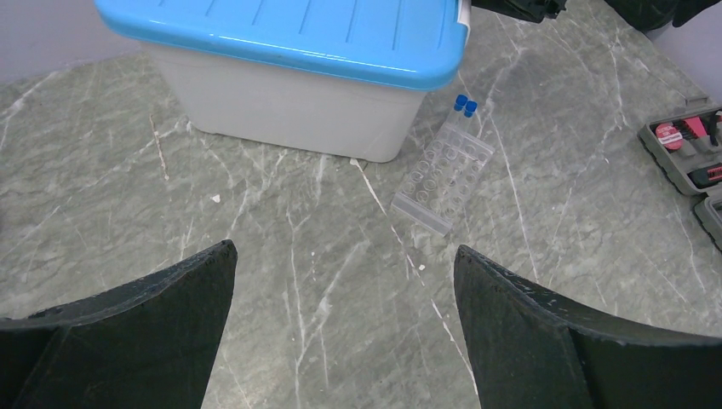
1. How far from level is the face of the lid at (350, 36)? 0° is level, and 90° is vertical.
3 deg.
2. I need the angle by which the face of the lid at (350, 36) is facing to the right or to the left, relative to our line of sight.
Right by 7 deg.
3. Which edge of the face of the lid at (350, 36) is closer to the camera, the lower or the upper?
Lower.
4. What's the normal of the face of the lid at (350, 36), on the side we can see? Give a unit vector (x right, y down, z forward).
(0.10, -0.46, -0.88)
